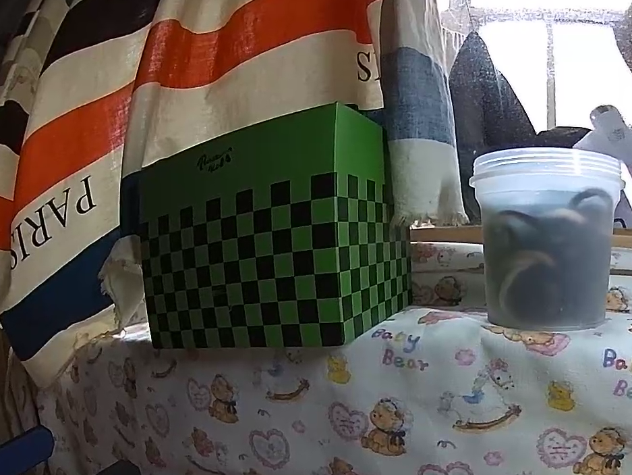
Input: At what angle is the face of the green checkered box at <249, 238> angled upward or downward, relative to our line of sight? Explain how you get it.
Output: Normal (right, down, forward): (-0.49, 0.03, -0.87)
Result: 3 degrees down.
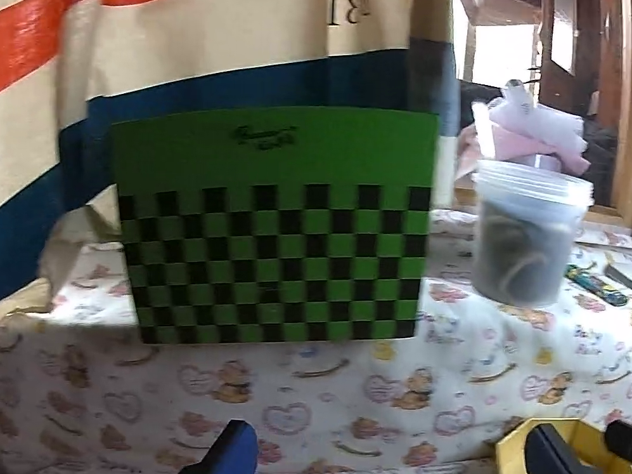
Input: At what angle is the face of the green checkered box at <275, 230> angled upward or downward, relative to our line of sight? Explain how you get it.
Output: Normal (right, down, forward): (0.02, 0.30, -0.95)
Result: 16 degrees down.
